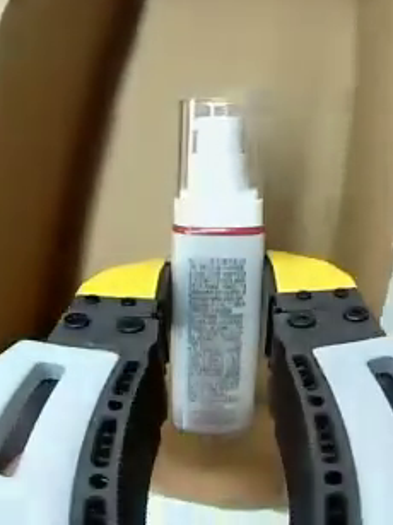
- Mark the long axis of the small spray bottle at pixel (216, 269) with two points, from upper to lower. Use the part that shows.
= (214, 99) and (218, 433)
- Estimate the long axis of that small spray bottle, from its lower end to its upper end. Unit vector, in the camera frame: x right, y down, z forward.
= x=-0.01, y=-0.99, z=-0.13
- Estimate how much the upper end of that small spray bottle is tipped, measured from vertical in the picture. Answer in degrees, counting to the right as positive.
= -1
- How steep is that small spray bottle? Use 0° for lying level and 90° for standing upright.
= 3 deg
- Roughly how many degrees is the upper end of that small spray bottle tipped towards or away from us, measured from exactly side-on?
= towards us by 11 deg
